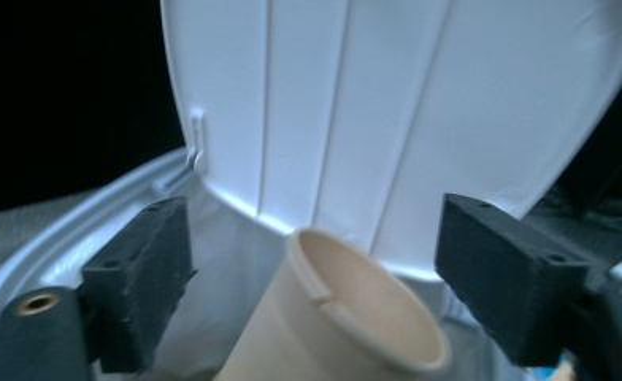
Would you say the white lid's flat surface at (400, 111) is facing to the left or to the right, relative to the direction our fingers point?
left
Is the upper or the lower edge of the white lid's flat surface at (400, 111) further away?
lower
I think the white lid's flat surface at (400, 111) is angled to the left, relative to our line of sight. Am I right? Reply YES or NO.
YES
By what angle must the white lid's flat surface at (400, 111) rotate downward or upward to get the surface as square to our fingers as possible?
turn it up by 16°
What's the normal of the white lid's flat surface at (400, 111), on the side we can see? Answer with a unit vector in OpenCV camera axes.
x=-0.43, y=0.48, z=-0.77
